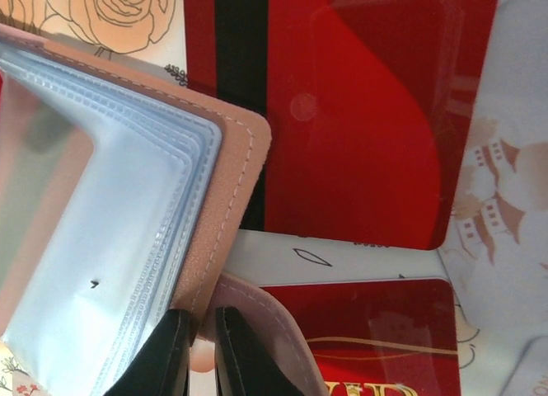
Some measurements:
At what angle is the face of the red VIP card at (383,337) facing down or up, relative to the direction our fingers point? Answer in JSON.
{"direction": "up", "degrees": 5}
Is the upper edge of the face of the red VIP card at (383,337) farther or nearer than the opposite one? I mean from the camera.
Nearer
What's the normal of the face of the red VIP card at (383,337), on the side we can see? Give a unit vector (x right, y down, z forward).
[-0.13, 0.33, -0.93]
